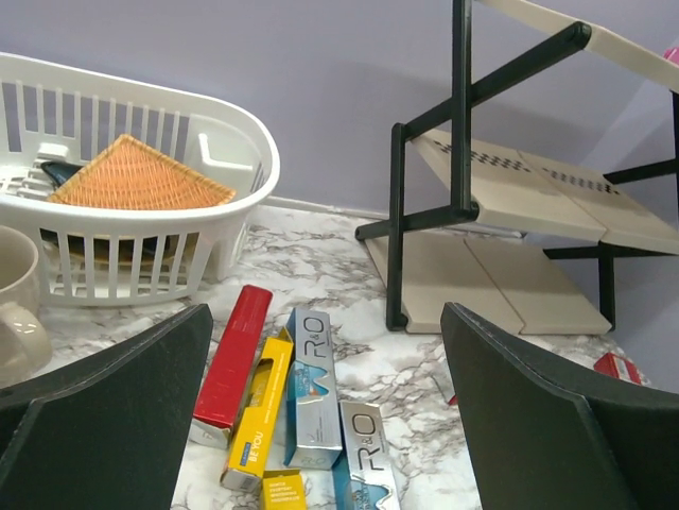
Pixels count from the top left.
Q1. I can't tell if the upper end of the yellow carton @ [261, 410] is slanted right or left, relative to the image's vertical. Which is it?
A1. Right.

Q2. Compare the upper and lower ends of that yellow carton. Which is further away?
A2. The upper end.

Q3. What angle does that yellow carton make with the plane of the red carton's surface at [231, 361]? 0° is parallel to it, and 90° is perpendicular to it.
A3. 1°.

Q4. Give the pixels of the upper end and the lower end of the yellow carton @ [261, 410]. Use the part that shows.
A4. [281, 338] and [239, 490]

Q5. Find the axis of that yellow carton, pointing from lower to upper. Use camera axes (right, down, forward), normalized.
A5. x=0.09, y=-0.58, z=0.81

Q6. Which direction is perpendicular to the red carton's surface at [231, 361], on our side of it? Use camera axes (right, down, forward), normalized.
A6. x=0.32, y=-0.74, z=-0.59

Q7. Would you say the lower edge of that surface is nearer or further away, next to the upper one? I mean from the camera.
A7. Nearer.

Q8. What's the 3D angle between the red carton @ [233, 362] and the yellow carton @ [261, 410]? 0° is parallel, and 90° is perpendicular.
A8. 2°.

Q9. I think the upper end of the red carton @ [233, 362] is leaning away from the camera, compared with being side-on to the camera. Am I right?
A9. Yes.

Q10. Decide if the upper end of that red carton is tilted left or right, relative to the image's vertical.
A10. Right.

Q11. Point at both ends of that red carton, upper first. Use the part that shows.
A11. [258, 288] and [205, 444]

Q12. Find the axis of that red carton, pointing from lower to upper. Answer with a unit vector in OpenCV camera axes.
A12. x=0.08, y=-0.61, z=0.79

